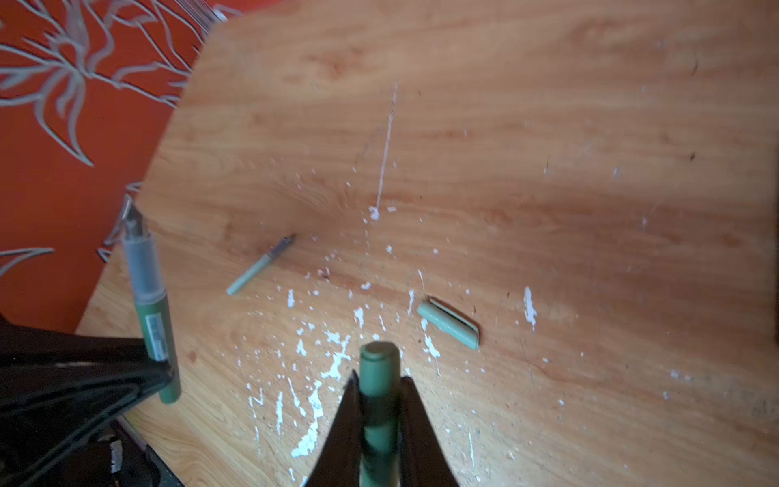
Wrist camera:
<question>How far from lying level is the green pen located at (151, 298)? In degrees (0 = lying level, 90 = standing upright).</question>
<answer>35 deg</answer>
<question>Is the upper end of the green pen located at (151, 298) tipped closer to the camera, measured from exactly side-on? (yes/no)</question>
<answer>yes</answer>
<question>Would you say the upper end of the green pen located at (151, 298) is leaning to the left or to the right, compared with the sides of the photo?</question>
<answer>left</answer>
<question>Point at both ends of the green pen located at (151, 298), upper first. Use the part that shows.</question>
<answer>(128, 195) and (175, 401)</answer>
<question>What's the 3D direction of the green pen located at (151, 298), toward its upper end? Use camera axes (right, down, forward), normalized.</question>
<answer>(0.23, -0.84, -0.49)</answer>
